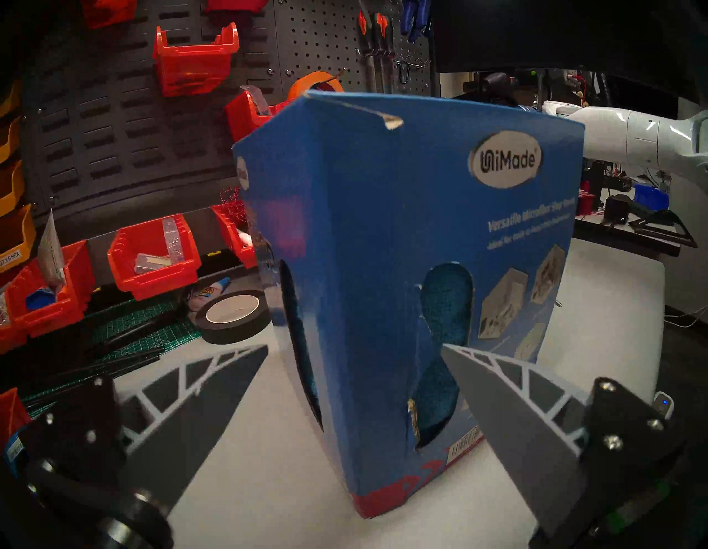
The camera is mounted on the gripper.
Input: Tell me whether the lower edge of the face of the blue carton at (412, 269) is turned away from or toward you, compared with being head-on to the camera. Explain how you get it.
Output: Normal (right, down, forward): x=0.48, y=0.31, z=-0.82
Result: away
